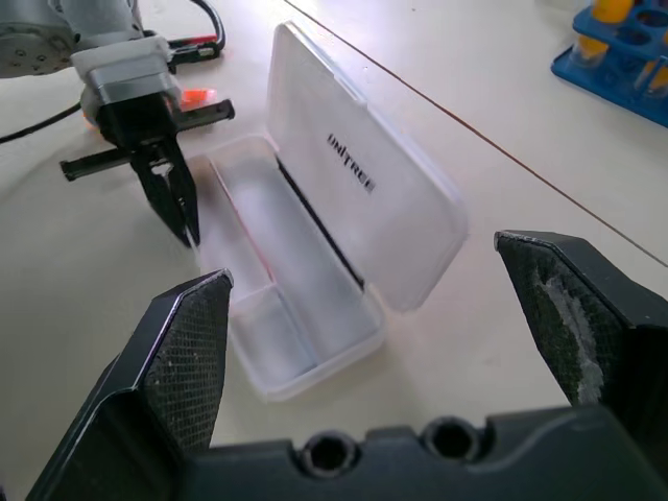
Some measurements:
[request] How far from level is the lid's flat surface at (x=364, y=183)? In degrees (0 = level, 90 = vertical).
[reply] 73 deg
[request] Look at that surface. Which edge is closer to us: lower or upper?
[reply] Upper
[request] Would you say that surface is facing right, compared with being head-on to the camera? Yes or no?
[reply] No
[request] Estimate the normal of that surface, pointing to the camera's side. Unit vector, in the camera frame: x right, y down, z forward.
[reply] x=-0.83, y=0.19, z=-0.53
